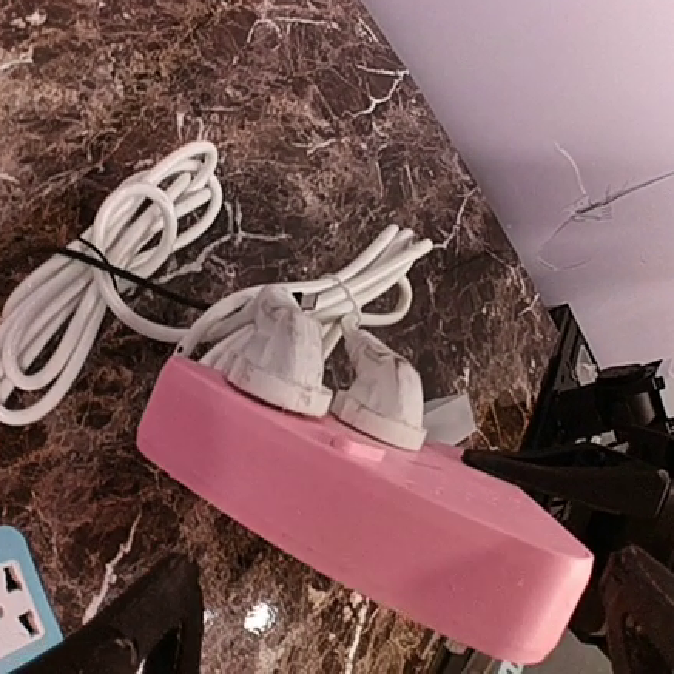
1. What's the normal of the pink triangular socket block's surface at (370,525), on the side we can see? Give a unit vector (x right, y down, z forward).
x=-0.32, y=-0.14, z=-0.94
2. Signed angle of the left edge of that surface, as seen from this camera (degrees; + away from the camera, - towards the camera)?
15
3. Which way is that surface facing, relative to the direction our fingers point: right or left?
left
